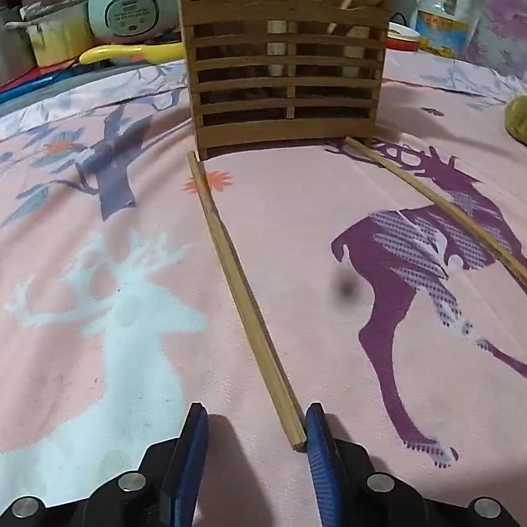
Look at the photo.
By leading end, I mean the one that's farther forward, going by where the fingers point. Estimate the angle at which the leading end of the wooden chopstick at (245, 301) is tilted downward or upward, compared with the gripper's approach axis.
39 degrees upward
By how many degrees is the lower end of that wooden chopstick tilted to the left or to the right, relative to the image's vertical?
21 degrees to the right
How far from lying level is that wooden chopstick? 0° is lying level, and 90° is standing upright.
0 degrees
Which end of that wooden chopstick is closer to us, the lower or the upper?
the lower end
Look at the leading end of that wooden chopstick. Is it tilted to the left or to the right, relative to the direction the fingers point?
to the left
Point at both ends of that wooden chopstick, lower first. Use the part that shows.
(302, 449) and (188, 153)
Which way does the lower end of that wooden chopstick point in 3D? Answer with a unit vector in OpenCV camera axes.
(0.32, 0.67, -0.67)
